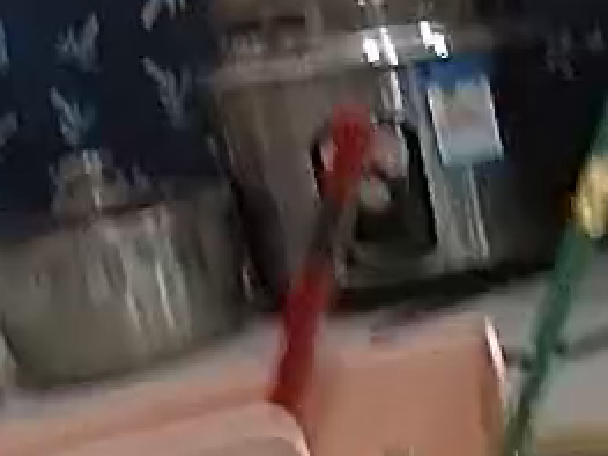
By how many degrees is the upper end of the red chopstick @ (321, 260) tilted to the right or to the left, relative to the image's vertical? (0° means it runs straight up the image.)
14 degrees right.
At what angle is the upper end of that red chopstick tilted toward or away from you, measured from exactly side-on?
14 degrees toward.
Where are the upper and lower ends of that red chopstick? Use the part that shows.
(359, 106) and (284, 416)
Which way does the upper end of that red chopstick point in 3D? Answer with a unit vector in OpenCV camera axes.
(0.21, -0.95, -0.22)
